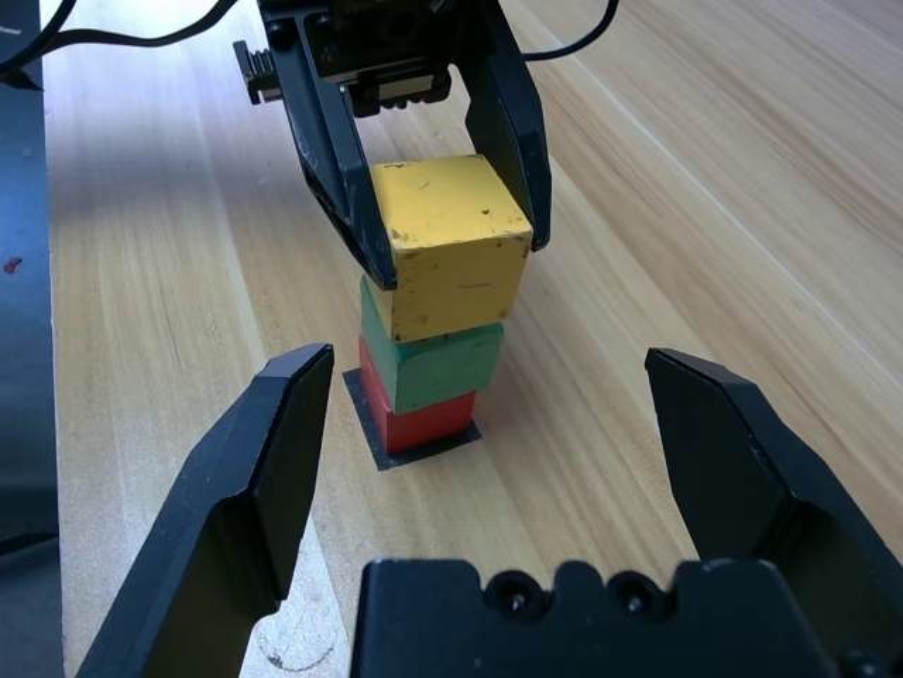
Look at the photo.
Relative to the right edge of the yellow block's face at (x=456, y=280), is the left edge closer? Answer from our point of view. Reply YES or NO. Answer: YES
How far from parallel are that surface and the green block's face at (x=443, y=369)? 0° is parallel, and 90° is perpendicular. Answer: 5 degrees
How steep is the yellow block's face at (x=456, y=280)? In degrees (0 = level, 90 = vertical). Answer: 80 degrees
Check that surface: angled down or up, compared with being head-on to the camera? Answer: down
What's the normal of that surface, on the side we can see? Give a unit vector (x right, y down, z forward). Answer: (0.33, 0.69, -0.64)
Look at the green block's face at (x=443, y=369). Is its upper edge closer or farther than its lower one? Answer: closer
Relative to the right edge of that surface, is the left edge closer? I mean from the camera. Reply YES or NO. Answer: YES
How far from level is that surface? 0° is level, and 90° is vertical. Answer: 84 degrees
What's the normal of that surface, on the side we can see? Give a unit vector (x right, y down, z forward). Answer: (0.37, 0.73, -0.58)
